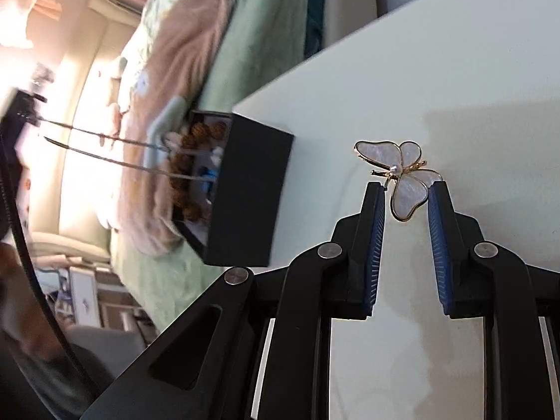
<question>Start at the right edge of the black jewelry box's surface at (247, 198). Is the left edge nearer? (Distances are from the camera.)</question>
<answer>yes</answer>
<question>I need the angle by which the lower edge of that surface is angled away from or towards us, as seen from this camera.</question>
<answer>15 degrees away</answer>
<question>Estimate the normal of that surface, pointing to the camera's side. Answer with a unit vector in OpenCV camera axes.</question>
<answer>x=0.55, y=0.25, z=-0.80</answer>
